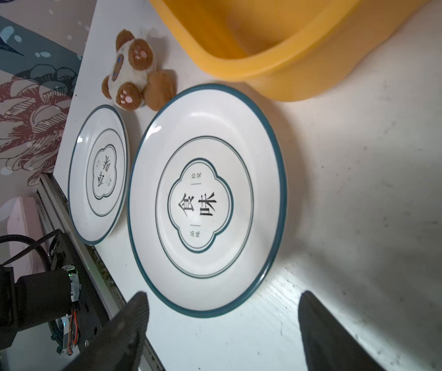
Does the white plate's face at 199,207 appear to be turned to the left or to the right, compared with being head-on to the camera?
left
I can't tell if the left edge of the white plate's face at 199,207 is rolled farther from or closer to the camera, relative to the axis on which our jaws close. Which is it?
farther
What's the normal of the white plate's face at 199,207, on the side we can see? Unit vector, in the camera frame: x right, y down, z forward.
x=-0.59, y=-0.13, z=-0.80
